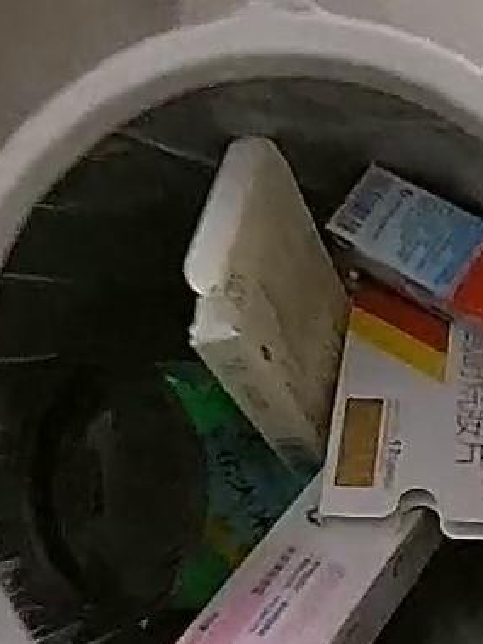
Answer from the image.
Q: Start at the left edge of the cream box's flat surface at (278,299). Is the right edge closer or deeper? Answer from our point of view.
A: deeper
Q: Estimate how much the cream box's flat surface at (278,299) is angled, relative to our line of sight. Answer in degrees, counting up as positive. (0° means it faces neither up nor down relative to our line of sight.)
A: 5
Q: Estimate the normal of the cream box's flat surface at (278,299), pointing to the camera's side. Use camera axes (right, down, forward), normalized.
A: (0.86, -0.04, -0.52)
